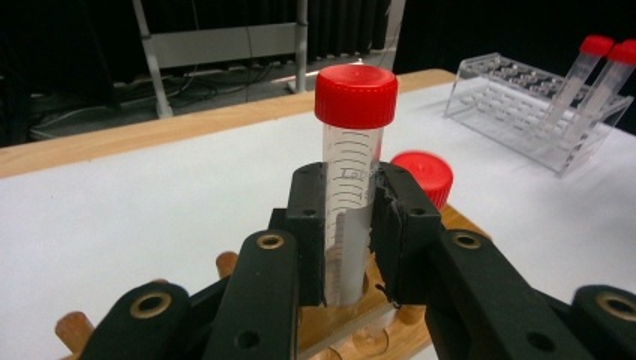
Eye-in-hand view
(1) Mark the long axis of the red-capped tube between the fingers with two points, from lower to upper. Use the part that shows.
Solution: x=341, y=306 and x=358, y=66
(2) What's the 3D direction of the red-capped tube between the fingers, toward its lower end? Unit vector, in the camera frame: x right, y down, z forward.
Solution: x=-0.01, y=0.85, z=0.53
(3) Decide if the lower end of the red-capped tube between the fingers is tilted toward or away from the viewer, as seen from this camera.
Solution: away
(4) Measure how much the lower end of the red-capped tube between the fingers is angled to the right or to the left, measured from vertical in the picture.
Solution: left by 4°
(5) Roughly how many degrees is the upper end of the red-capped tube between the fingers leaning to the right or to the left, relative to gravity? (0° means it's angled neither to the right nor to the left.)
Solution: left by 4°
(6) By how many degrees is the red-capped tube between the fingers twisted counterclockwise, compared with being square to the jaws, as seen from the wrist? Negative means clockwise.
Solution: 0
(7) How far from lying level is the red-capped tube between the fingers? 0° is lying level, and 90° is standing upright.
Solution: 83°
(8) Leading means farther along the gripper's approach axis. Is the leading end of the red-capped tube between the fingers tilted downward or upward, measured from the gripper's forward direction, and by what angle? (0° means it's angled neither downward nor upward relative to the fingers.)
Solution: down by 75°
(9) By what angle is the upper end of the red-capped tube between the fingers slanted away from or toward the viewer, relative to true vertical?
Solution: away by 6°
